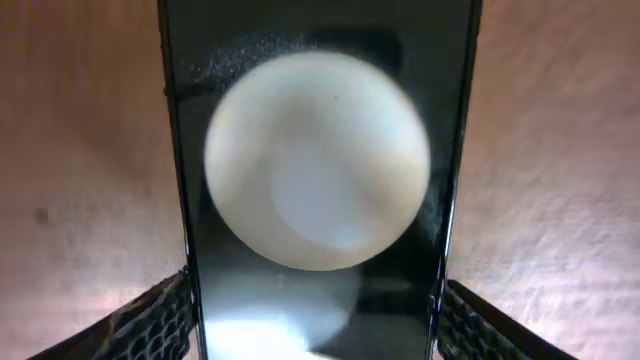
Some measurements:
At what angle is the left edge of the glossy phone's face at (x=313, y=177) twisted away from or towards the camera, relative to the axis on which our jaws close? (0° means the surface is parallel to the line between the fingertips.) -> 2 degrees away.
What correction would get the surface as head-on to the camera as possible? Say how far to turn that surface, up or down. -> Turn it 16 degrees up.
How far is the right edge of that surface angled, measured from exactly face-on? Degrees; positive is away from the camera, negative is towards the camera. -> -3
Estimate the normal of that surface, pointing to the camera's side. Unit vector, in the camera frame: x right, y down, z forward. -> x=-0.04, y=0.28, z=-0.96
